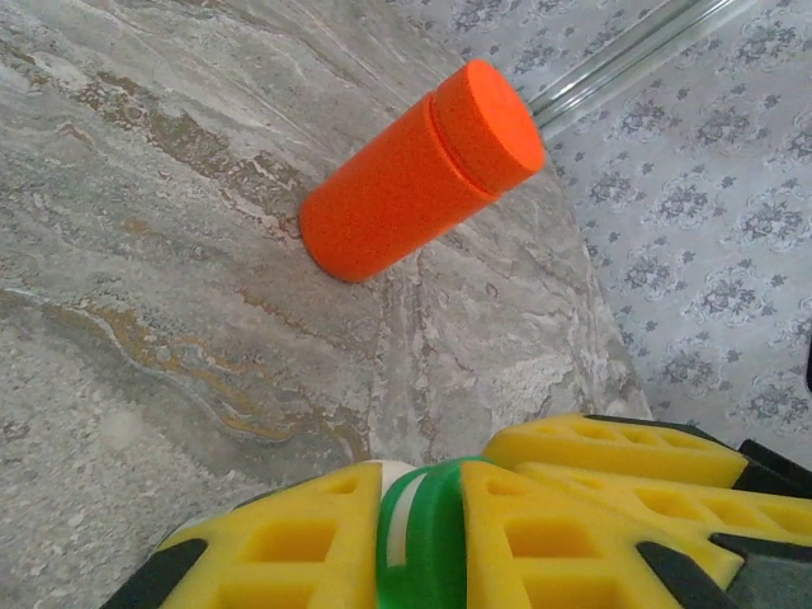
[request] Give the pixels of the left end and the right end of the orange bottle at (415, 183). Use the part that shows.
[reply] (316, 261) and (522, 101)
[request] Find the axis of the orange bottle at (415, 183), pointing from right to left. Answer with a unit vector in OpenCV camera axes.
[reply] x=-0.69, y=0.40, z=0.61
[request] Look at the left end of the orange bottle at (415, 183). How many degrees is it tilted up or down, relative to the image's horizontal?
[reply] 38° down.
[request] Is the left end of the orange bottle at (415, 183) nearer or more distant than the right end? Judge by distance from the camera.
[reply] More distant.
